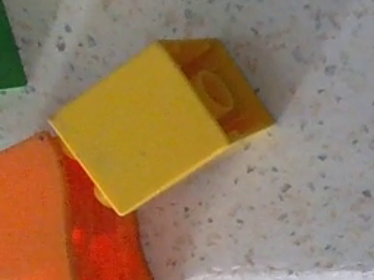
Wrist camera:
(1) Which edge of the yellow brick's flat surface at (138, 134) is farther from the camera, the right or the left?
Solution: the left edge
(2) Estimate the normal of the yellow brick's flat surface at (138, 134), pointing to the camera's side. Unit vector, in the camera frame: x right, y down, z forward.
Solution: (-0.47, 0.17, -0.86)
